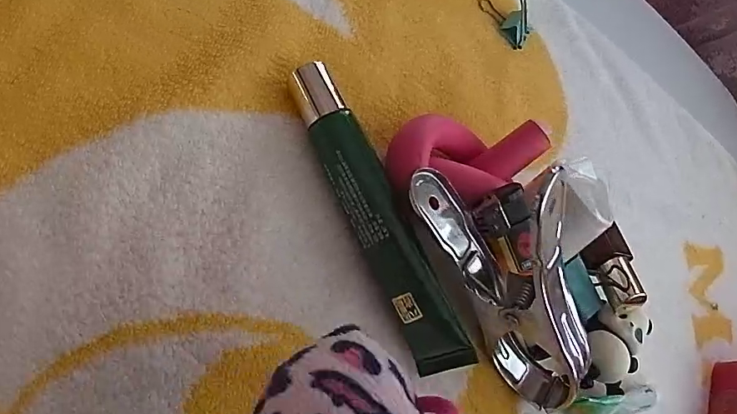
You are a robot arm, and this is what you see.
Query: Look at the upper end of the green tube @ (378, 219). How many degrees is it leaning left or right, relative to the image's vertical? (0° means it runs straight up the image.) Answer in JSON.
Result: {"direction": "left", "degrees": 26}
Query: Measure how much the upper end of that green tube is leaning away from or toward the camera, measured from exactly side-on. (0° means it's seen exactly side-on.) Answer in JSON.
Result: {"direction": "away", "degrees": 4}
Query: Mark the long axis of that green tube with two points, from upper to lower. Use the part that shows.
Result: (300, 66) and (452, 374)
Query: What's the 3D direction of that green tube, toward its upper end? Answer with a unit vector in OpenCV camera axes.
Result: x=-0.44, y=-0.89, z=0.09
